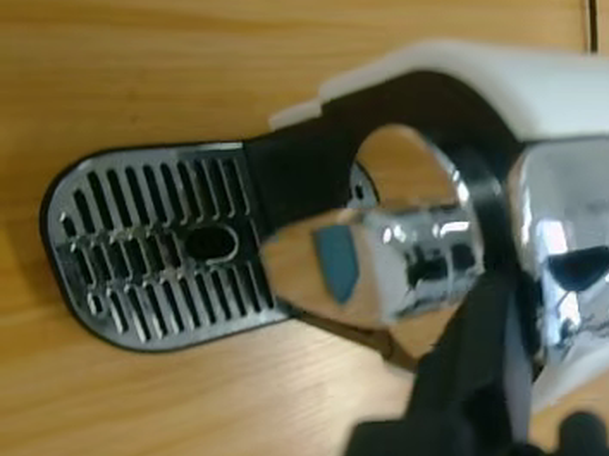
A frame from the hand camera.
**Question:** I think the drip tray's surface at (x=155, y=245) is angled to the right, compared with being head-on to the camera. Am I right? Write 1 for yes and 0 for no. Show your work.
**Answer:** Normal (right, down, forward): x=0.36, y=0.03, z=-0.93
Result: 1

